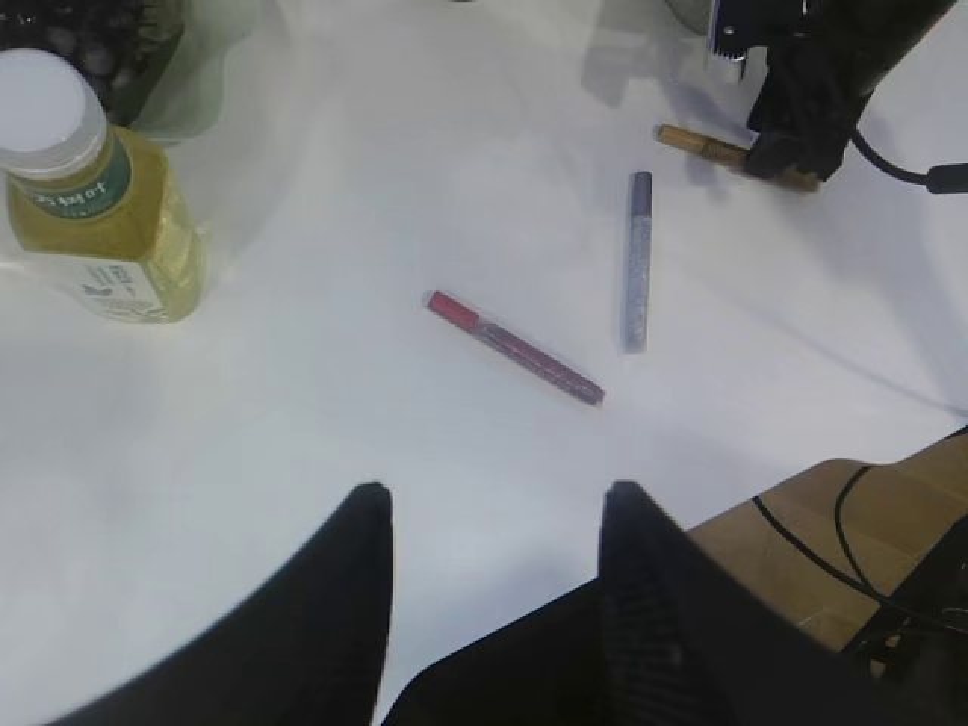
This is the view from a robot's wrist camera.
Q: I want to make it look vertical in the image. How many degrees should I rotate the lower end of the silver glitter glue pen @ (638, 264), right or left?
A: Turn it right by 3 degrees.
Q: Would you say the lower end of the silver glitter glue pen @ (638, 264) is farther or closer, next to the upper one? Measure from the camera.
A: Closer.
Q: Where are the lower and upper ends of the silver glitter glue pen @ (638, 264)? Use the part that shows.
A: (634, 353) and (642, 173)
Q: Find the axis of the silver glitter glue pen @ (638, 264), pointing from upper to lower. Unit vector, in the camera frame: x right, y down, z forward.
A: (-0.08, 0.99, -0.12)
